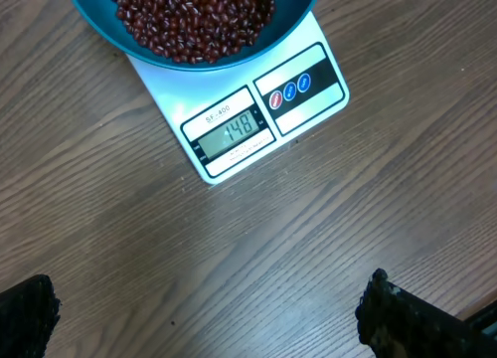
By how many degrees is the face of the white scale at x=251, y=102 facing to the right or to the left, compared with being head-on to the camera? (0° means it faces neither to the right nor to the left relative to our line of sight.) 13 deg right
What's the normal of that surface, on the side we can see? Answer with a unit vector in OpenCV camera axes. (0.22, 0.21, -0.95)
